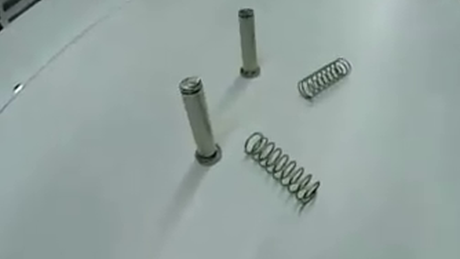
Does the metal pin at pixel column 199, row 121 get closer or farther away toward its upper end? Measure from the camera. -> closer
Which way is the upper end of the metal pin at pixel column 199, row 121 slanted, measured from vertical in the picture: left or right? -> left
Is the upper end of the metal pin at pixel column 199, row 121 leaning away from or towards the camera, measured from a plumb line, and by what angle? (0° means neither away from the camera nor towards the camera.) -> 0°
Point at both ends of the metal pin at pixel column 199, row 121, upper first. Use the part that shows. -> column 189, row 77 and column 210, row 164
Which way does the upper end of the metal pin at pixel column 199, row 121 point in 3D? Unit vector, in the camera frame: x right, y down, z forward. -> [-0.11, -0.70, -0.71]
